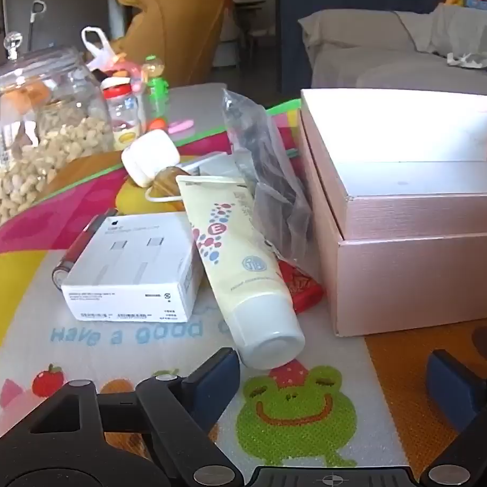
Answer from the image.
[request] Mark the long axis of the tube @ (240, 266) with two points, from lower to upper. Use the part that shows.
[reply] (279, 365) and (205, 166)
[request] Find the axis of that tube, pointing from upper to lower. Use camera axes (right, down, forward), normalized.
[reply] x=0.27, y=0.68, z=-0.68
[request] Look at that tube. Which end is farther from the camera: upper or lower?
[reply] upper
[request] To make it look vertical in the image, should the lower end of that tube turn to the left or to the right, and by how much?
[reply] turn it 20 degrees left
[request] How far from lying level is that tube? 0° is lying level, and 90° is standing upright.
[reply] 11 degrees
